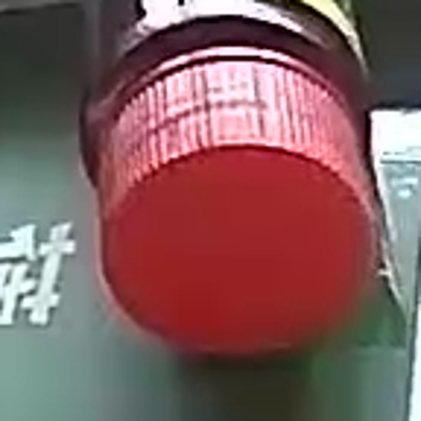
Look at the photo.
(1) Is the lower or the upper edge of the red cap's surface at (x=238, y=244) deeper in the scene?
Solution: the lower edge
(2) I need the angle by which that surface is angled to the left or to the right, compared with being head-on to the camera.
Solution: to the right by 1 degree
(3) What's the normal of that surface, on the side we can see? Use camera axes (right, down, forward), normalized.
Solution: [0.00, 0.52, -0.85]
